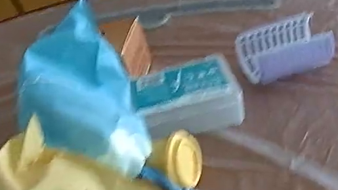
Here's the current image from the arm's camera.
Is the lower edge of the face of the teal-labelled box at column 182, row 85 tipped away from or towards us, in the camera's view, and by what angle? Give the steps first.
Normal (right, down, forward): [-0.20, -0.75, -0.62]
Result: Towards by 52 deg.
